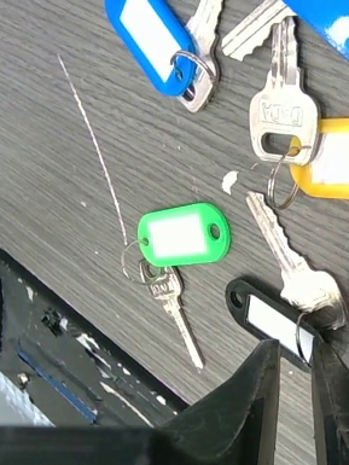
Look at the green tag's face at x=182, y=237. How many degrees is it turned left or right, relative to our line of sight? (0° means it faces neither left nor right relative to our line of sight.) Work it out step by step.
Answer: Normal (right, down, forward): x=-0.71, y=0.23, z=-0.67
Result: left by 46 degrees
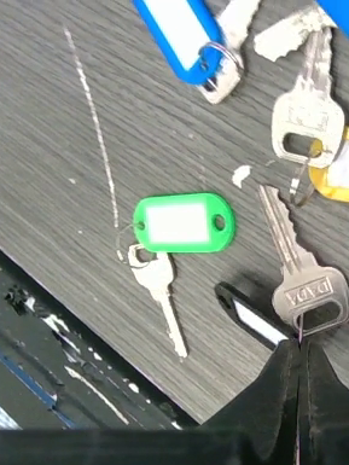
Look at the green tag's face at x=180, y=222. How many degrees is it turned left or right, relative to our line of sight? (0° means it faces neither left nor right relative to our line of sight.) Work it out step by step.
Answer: Normal (right, down, forward): x=-0.65, y=0.18, z=-0.74
Result: left by 41 degrees
